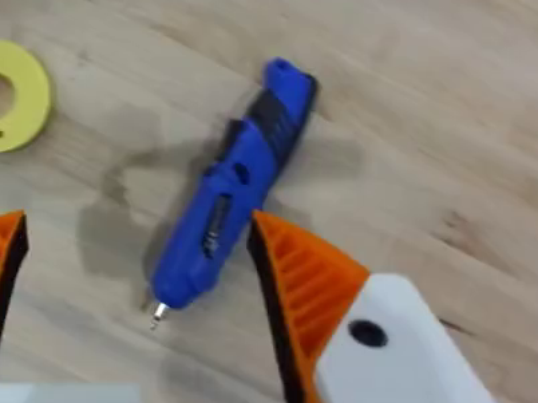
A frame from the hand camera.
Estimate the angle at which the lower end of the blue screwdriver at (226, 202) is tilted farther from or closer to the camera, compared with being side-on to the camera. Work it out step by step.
Ends: lower (149, 327); upper (306, 71)
Axis, upper to lower (right, down, forward): [-0.51, 0.86, -0.09]
Result: 3° closer

